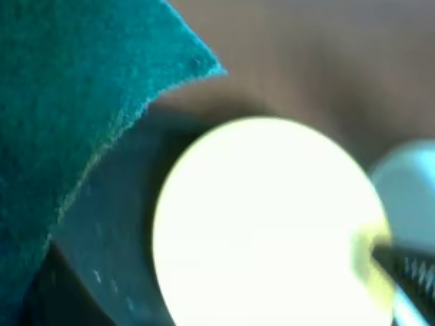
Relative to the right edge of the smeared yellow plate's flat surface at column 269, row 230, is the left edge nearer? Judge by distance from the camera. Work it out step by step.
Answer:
Normal (right, down, forward): [0.55, -0.11, -0.83]
Result: Yes.
